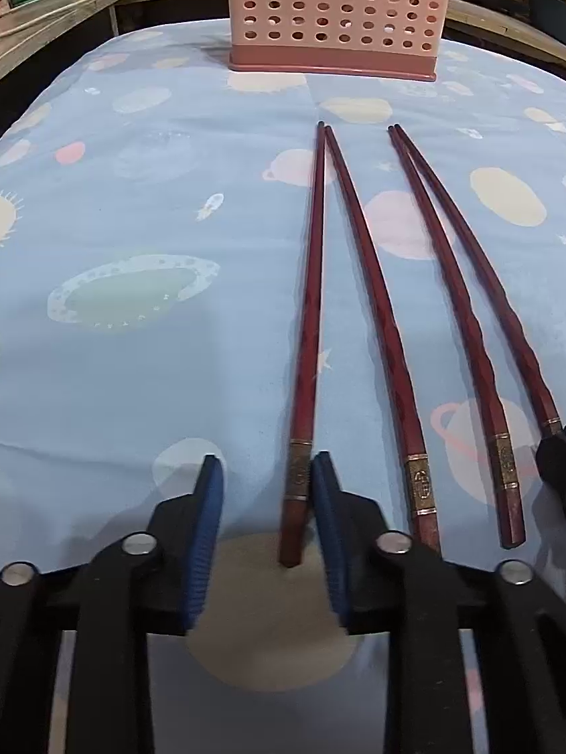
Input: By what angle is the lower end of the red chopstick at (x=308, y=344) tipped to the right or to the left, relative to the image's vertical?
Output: 4 degrees left
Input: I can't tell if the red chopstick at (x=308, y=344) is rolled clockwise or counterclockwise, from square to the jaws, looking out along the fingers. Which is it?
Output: CW
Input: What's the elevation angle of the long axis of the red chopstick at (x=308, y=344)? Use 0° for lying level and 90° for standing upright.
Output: 0 degrees
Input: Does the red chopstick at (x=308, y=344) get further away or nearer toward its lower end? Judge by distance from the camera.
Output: Nearer
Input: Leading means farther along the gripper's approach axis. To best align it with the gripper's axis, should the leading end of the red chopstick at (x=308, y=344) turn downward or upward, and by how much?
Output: Turn it 46 degrees down
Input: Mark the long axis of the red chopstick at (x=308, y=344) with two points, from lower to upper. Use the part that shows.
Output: (x=287, y=566) and (x=321, y=122)
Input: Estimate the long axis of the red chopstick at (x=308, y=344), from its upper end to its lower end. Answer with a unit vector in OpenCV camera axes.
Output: (-0.10, 0.89, -0.44)
